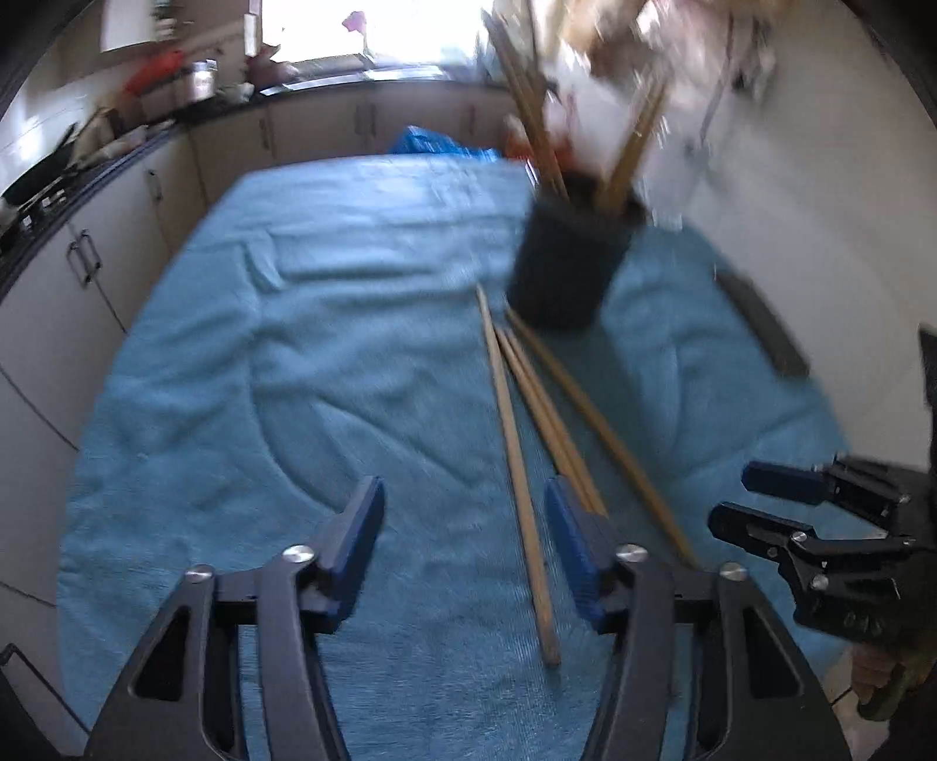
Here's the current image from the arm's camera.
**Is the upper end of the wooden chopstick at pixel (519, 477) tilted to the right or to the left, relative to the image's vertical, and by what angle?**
11 degrees to the left.

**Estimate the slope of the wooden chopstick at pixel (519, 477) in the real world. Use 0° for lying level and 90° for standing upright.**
0 degrees.

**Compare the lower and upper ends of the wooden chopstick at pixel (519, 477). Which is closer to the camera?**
The lower end.

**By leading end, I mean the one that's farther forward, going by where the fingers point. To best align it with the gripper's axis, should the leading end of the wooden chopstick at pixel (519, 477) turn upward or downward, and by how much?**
Turn it 39 degrees downward.

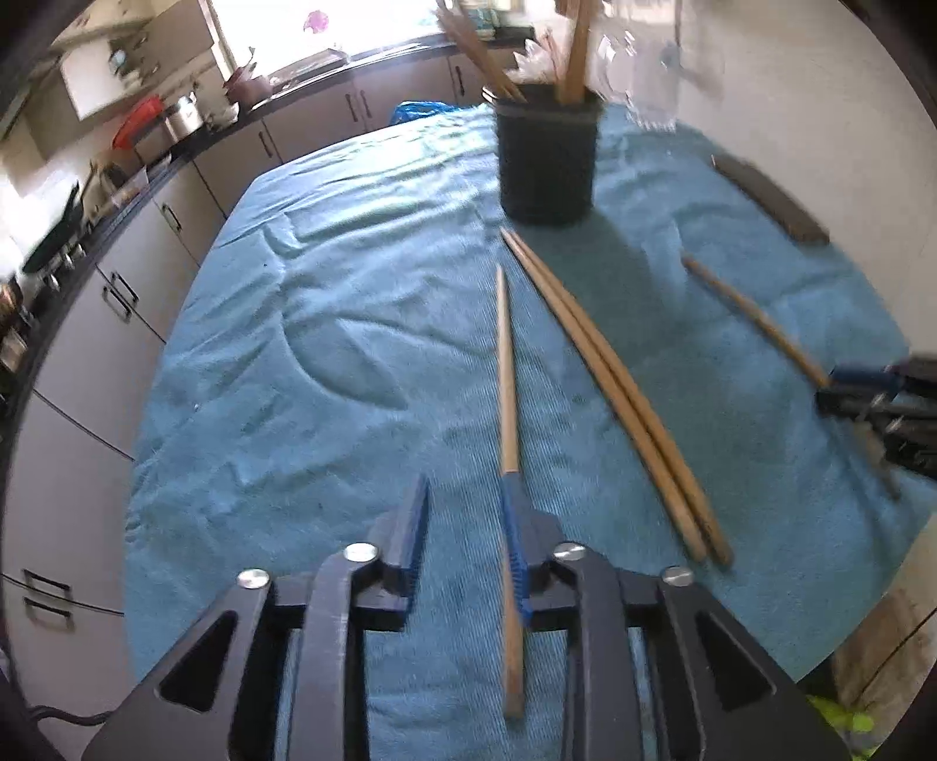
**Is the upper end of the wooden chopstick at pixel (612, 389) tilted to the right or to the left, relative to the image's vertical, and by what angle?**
31 degrees to the left.

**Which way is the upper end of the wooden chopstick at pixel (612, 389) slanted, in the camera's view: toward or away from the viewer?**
Away from the viewer.

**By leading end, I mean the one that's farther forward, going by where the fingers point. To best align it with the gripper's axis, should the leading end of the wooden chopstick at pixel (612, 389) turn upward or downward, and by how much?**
Turn it 40 degrees downward.

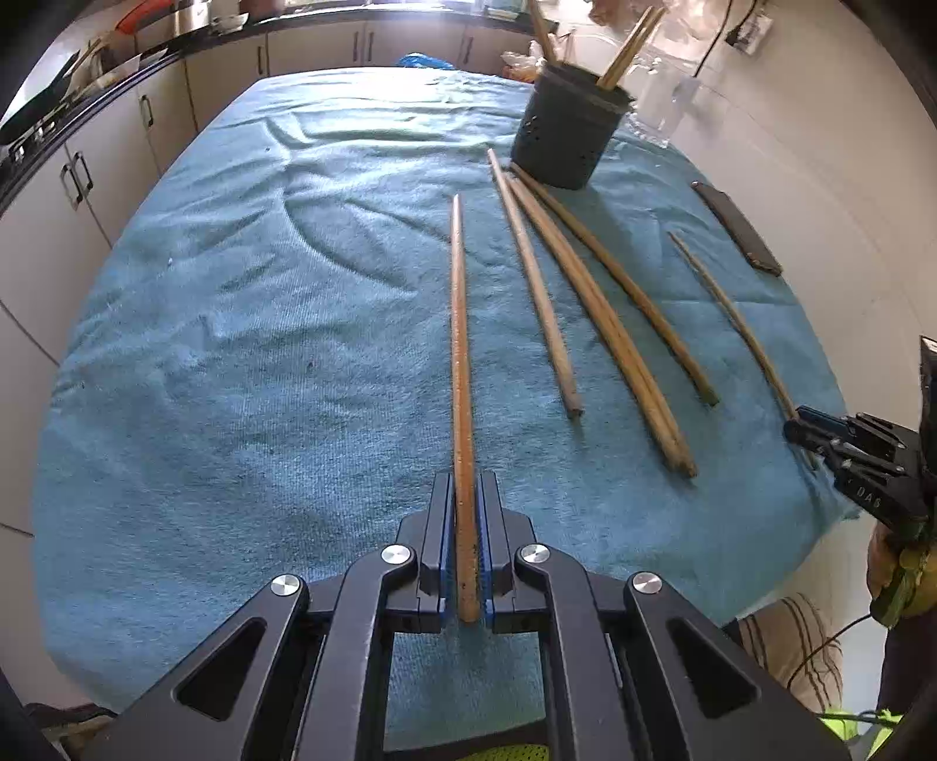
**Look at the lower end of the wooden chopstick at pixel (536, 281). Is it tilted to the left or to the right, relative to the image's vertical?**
To the right.

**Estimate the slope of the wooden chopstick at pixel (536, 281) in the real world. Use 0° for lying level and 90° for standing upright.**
0 degrees.

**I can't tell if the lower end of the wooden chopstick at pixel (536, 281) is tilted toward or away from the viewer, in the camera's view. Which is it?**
Toward the viewer.

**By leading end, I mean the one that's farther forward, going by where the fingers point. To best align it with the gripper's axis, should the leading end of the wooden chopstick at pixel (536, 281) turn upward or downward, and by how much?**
Turn it 48 degrees downward.

